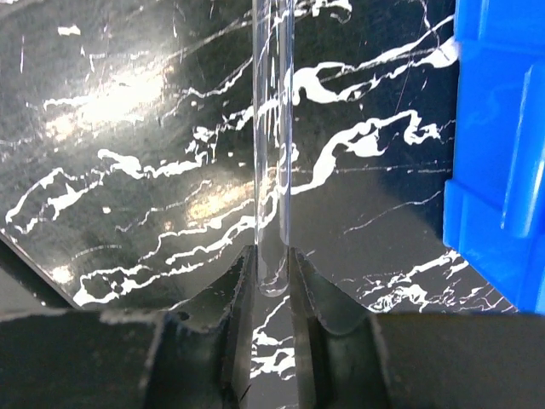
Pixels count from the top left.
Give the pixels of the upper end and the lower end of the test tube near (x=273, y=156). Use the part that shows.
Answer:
(x=274, y=0) and (x=271, y=296)
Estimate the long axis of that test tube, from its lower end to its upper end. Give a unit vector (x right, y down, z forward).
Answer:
x=0.01, y=-0.95, z=-0.32
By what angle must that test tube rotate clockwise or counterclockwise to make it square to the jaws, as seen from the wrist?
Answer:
Turn it CCW by 1 degree
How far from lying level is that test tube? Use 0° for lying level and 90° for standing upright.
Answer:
9 degrees
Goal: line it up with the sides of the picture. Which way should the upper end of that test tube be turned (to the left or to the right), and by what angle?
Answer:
Turn it left by 1 degree
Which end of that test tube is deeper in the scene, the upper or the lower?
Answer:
Lower
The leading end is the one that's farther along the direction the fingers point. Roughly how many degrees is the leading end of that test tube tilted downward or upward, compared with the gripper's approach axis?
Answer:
Up by 60 degrees
